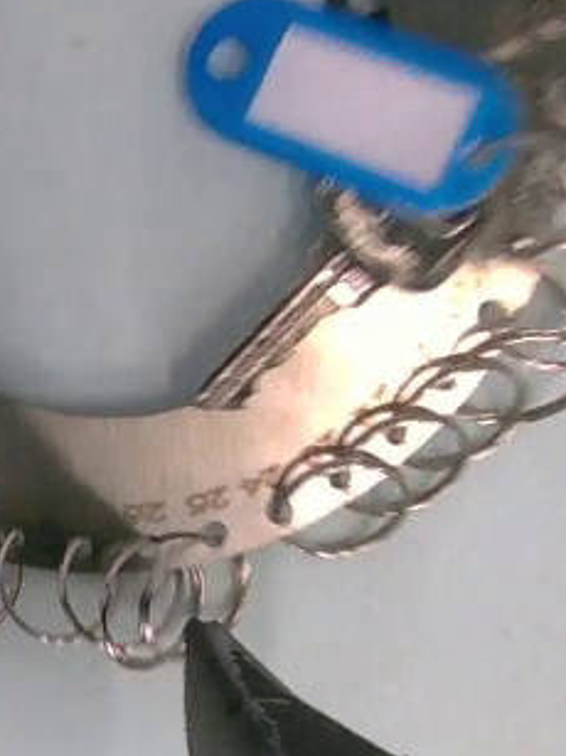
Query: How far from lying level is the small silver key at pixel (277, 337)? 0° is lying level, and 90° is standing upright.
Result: 6 degrees
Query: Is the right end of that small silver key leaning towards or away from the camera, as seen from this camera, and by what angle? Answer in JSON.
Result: {"direction": "none", "degrees": 0}
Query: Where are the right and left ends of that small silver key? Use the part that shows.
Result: (358, 260) and (200, 410)
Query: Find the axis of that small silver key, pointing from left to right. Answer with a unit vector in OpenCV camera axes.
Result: (0.73, -0.69, -0.02)
